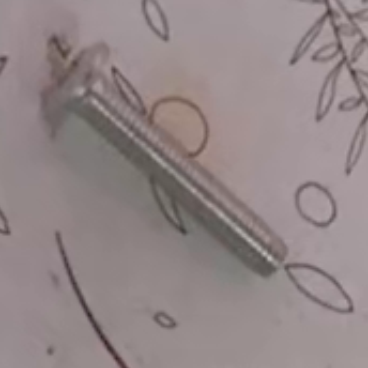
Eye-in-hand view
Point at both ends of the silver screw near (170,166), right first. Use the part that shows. (282,270) and (55,59)
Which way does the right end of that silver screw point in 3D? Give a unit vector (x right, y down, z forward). x=0.75, y=0.65, z=0.14
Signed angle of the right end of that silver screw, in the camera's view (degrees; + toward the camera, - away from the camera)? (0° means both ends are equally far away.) -7
